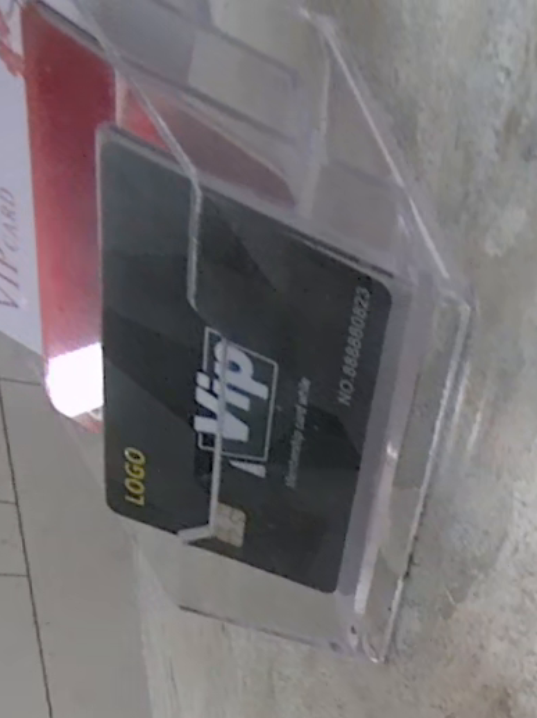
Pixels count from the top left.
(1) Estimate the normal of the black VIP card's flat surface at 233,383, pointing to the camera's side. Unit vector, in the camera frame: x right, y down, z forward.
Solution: x=-0.30, y=0.48, z=-0.83
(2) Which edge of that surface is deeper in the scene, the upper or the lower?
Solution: lower
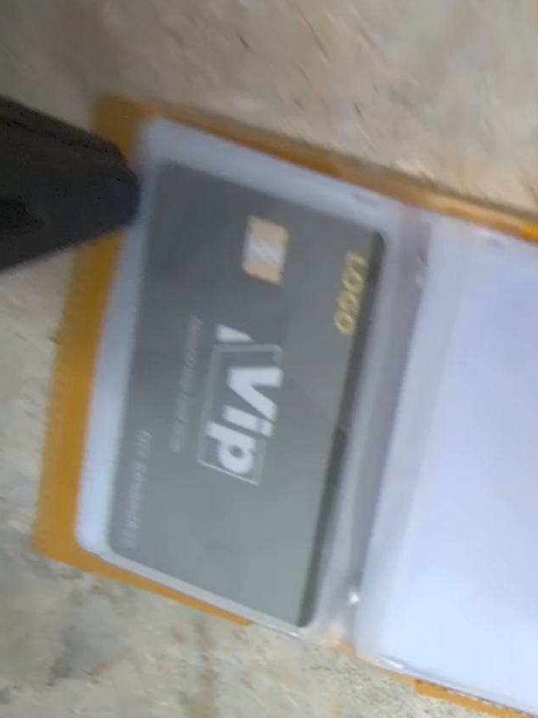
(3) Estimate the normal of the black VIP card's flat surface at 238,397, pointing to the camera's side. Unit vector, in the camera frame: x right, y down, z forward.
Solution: x=-0.65, y=0.05, z=-0.76
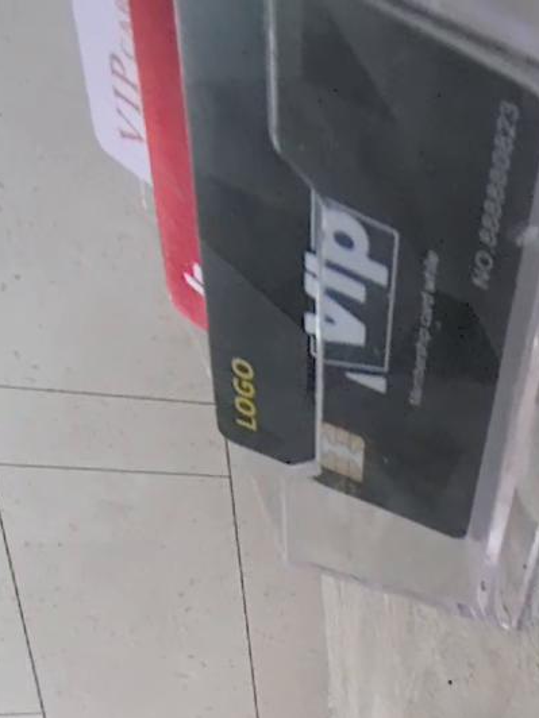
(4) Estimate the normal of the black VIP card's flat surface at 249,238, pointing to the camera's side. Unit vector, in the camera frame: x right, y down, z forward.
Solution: x=-0.39, y=0.59, z=-0.71
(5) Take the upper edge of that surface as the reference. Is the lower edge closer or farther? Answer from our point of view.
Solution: farther
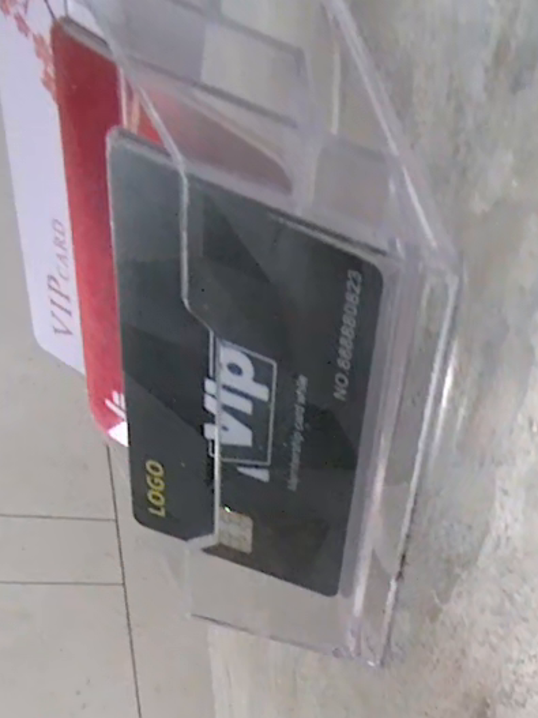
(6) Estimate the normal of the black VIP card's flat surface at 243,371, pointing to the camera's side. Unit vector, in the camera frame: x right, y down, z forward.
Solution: x=-0.34, y=0.48, z=-0.81
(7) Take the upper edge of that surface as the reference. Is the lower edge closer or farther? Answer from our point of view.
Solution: farther
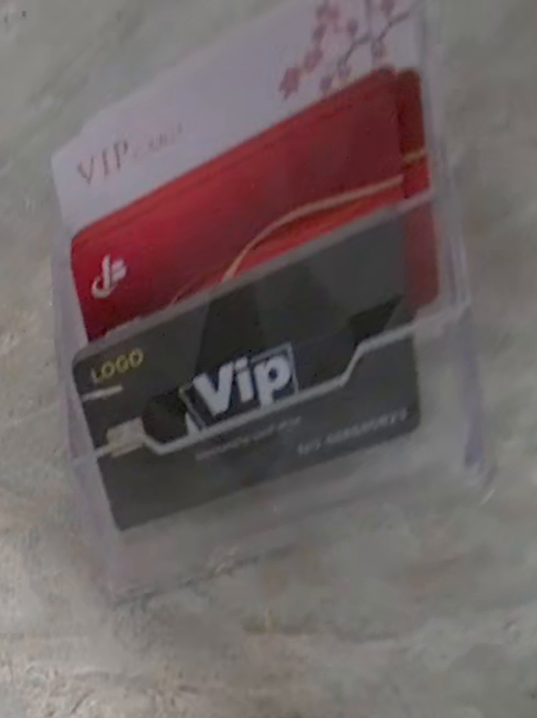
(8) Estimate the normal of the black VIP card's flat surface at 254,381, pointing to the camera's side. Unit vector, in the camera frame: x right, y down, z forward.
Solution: x=0.01, y=0.29, z=-0.96
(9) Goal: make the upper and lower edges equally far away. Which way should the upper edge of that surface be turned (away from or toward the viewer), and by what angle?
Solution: turn it away from the viewer by 18 deg
